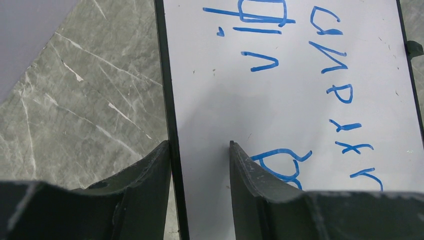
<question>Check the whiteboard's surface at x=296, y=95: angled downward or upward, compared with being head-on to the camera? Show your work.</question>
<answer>Normal (right, down, forward): [0.34, -0.12, -0.93]
Result: Up.</answer>
